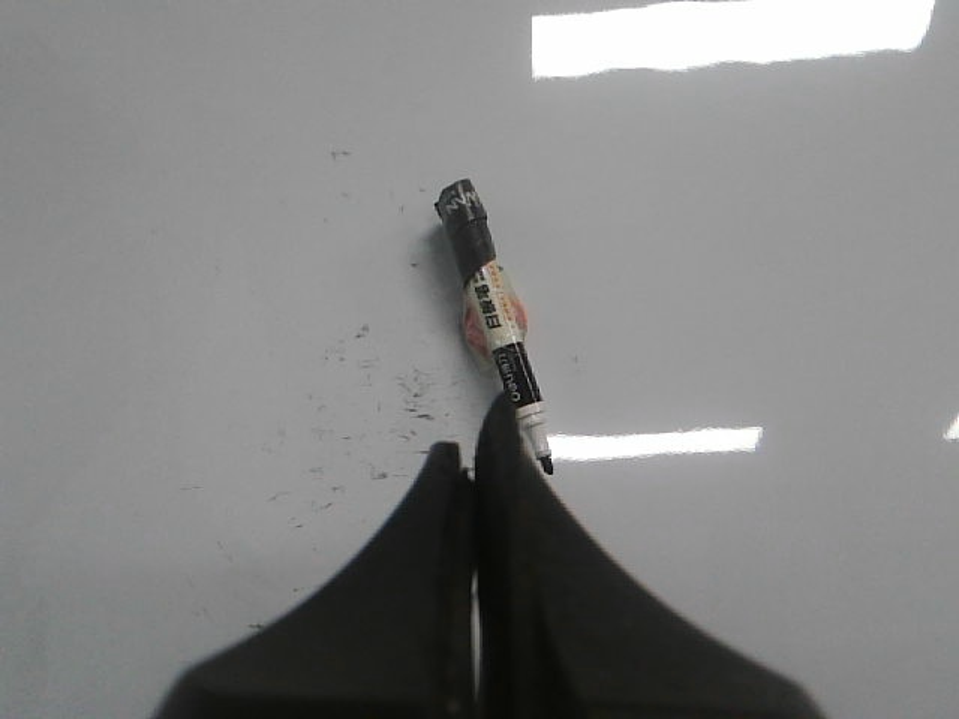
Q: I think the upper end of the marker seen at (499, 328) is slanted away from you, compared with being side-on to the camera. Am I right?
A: yes
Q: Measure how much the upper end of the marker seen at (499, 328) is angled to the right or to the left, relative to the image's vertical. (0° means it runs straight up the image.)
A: to the left by 19°
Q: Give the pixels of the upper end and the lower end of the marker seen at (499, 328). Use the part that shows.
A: (450, 184) and (549, 474)
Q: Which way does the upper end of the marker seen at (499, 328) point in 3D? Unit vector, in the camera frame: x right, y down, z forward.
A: (-0.31, -0.94, 0.15)
